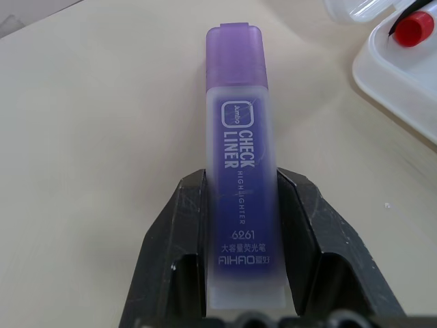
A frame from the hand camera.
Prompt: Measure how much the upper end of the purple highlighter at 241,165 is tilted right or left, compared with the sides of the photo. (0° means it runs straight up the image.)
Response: 2 degrees left.

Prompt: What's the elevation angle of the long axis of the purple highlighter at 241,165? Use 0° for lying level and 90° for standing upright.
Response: 1 degree.

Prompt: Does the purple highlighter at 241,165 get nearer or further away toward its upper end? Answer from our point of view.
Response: Further away.

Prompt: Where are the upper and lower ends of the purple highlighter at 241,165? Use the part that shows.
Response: 235,23 and 245,308

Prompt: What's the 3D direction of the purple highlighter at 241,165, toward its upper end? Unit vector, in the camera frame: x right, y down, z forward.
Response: x=0.00, y=-0.93, z=0.36

